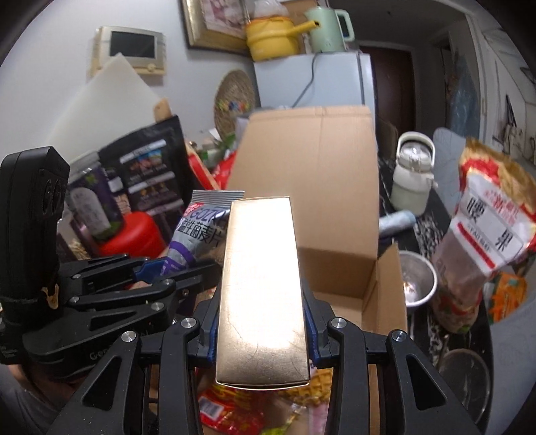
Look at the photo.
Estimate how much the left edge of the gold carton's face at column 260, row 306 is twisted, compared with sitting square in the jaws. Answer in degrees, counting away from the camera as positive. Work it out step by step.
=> Normal (right, down, forward): (-0.07, -0.65, -0.76)
Line between the fingertips: (1.00, 0.00, 0.02)
Result: 5
